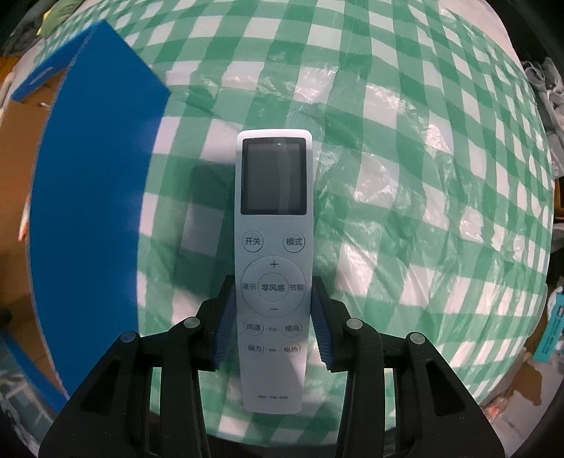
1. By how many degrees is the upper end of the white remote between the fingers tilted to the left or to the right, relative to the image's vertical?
0°
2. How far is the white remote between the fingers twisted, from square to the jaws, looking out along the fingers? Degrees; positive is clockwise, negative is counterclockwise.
0
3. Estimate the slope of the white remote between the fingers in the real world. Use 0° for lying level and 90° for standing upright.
1°
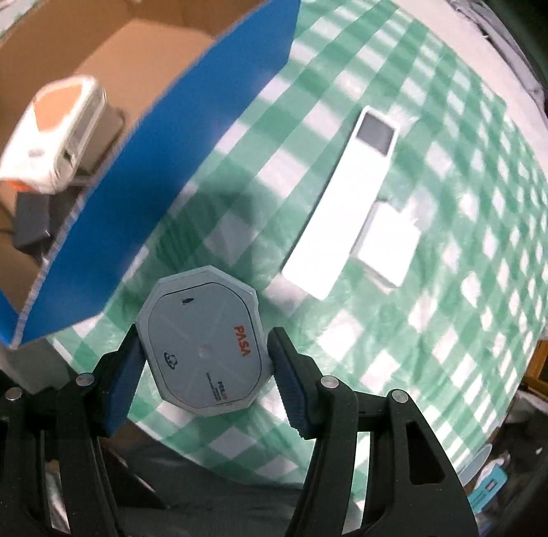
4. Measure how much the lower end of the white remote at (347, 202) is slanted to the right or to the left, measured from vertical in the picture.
to the left by 25°
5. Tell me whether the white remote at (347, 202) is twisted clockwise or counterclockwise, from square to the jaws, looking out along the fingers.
clockwise
